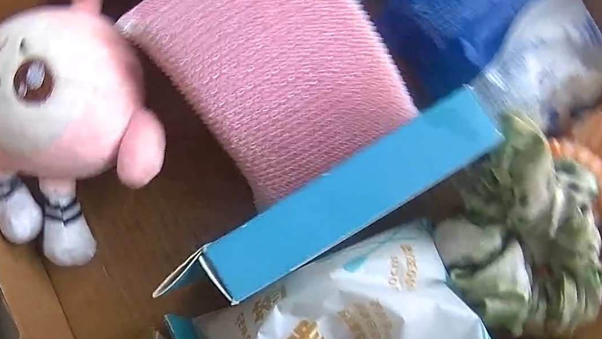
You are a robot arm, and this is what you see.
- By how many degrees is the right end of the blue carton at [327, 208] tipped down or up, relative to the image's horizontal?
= 31° up.
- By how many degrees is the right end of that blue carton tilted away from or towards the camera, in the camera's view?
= 7° away from the camera.
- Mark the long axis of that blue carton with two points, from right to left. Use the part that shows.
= [487, 110] and [162, 308]
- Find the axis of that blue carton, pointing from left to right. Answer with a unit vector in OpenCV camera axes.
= (0.84, -0.53, 0.09)
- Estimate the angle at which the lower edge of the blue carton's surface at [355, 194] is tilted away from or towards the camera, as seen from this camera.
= 4° towards the camera.
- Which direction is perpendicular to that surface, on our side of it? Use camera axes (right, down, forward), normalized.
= (0.02, -0.13, -0.99)
